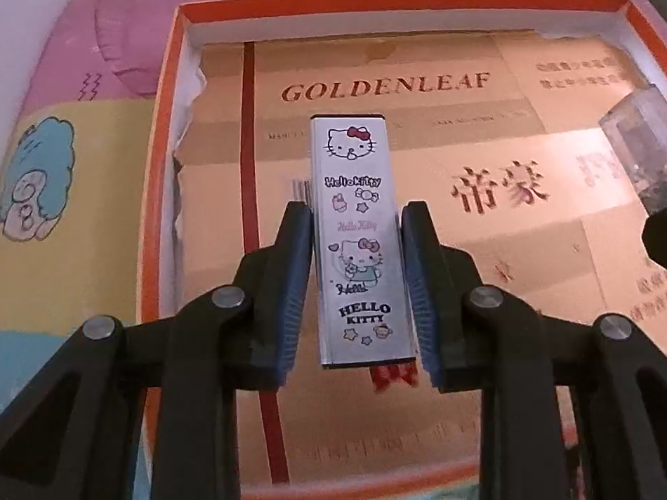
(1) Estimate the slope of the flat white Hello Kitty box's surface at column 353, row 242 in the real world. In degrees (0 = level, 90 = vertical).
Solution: 5°
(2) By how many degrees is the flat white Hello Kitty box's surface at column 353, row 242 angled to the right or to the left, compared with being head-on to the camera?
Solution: right by 7°
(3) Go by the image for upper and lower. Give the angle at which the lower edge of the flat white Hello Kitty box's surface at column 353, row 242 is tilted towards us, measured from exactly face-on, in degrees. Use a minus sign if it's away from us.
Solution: 17
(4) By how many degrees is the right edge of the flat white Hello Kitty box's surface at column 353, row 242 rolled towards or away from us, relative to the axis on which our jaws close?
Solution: away by 6°
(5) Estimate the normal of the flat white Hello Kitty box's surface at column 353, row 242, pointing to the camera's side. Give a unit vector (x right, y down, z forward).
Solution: [0.07, -0.28, -0.96]
